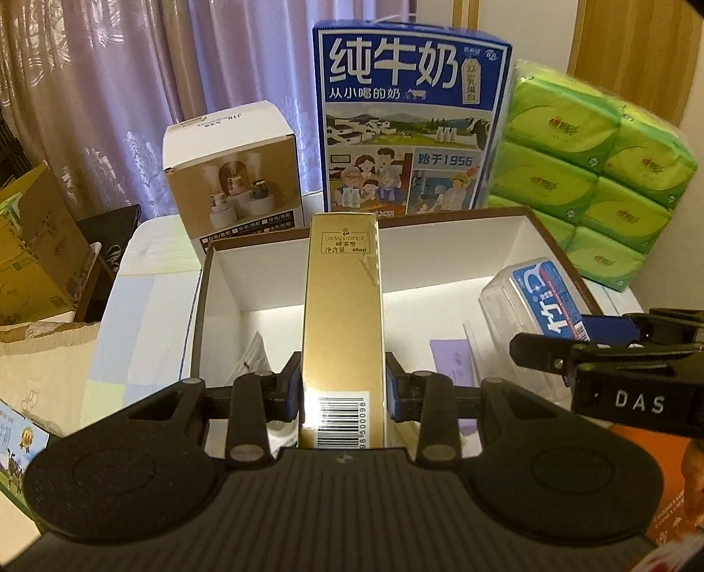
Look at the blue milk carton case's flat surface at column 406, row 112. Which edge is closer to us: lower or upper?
The upper edge.

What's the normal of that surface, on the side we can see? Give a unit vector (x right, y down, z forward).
[0.03, 0.77, -0.63]

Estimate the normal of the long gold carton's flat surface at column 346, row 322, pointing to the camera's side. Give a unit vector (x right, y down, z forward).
[0.05, -0.44, -0.89]

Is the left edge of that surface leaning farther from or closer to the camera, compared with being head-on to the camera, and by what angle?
2 degrees closer to the camera.

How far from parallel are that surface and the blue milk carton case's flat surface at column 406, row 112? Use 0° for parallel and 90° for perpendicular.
77 degrees.

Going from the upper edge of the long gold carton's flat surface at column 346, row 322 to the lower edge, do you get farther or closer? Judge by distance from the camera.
Closer.

